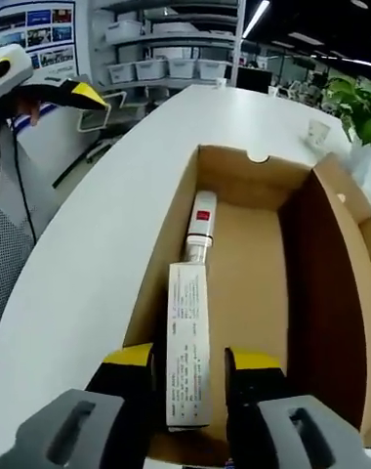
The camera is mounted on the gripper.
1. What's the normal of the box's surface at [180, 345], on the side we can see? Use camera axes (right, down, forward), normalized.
x=0.04, y=-0.71, z=-0.70
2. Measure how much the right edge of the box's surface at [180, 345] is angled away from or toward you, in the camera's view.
1 degree away from me
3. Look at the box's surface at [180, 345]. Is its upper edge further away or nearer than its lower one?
further away
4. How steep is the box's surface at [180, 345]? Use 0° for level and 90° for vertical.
5 degrees
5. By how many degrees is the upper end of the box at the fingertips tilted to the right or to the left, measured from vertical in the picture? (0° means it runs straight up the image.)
1 degree to the right
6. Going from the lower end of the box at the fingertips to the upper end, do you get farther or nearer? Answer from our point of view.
farther
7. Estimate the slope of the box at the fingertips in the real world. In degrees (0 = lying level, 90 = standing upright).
4 degrees
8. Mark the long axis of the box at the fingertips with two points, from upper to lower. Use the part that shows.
[189, 263] and [186, 430]
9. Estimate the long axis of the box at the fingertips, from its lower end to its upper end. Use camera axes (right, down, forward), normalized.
x=0.03, y=-0.70, z=0.71
